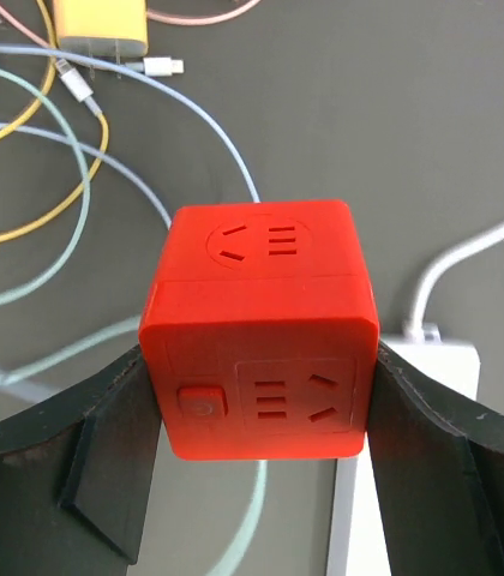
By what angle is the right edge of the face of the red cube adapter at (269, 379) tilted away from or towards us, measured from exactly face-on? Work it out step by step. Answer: Normal (right, down, forward): x=-0.04, y=0.56, z=-0.82
Result: 1 degree towards
